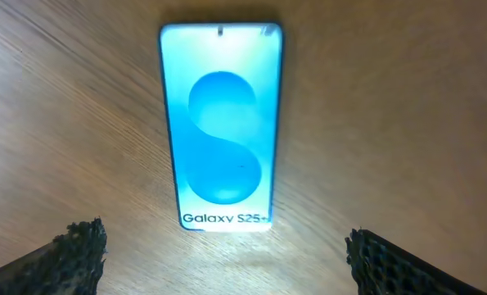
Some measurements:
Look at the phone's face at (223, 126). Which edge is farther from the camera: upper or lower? the lower edge
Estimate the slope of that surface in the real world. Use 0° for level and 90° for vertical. 1 degree
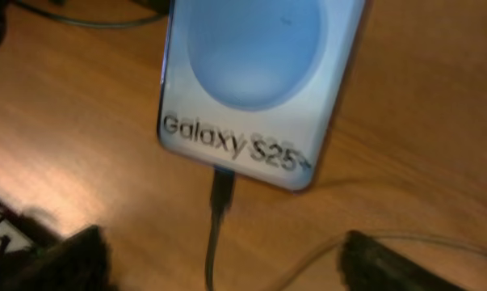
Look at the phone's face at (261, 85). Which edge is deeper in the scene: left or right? the left edge
